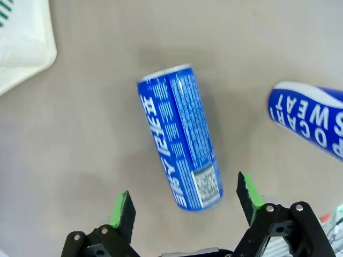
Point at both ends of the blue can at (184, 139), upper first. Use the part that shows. (166, 69) and (201, 209)
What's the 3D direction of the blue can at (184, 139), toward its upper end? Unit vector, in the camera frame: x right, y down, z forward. [-0.25, -0.94, -0.23]
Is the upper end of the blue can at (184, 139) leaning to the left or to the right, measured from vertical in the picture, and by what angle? to the left by 14°
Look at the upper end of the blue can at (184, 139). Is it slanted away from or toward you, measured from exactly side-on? toward me
